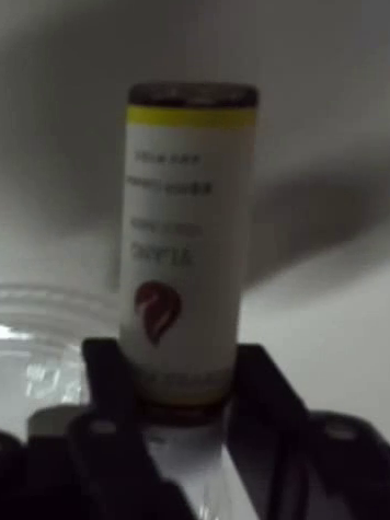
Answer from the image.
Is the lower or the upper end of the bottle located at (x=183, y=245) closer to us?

The upper end.

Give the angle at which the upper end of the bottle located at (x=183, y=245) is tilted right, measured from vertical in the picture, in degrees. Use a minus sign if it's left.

1

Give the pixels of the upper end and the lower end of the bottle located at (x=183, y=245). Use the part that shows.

(x=184, y=81) and (x=181, y=404)

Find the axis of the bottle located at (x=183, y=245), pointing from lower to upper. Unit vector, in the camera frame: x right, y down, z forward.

(0.01, -0.97, -0.24)

